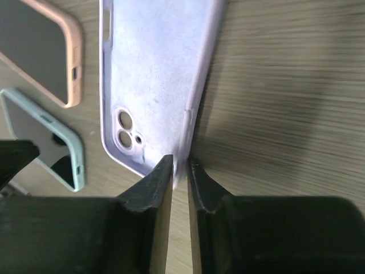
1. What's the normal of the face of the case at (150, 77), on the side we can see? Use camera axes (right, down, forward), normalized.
(-0.56, 0.31, -0.77)
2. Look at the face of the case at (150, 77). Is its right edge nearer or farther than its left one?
nearer
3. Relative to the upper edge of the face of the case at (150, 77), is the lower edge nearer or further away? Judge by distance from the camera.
further away
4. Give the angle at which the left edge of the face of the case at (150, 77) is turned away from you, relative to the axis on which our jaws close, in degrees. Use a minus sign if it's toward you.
34
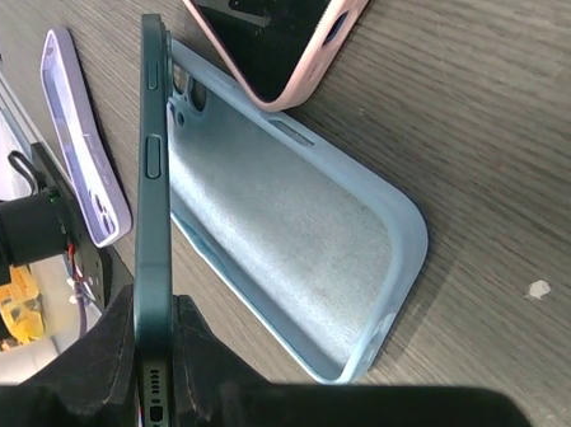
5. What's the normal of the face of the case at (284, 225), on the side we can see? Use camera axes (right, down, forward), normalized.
(-0.77, 0.25, -0.59)
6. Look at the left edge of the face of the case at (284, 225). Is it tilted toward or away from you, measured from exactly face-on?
away
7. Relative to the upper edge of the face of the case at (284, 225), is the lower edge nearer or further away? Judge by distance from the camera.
further away
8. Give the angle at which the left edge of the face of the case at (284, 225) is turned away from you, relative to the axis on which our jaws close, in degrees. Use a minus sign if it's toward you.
62
